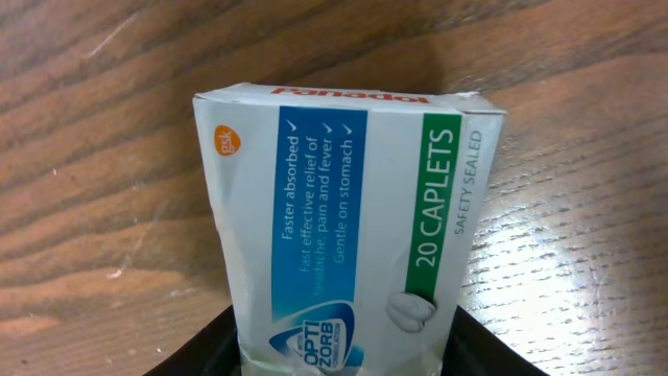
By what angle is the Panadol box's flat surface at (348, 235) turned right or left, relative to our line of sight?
Left by 2 deg.
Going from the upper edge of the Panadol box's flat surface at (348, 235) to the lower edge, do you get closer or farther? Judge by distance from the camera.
Farther.
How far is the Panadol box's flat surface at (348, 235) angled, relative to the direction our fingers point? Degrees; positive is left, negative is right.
4
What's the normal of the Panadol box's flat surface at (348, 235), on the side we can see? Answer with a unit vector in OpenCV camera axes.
[-0.08, 0.28, -0.96]
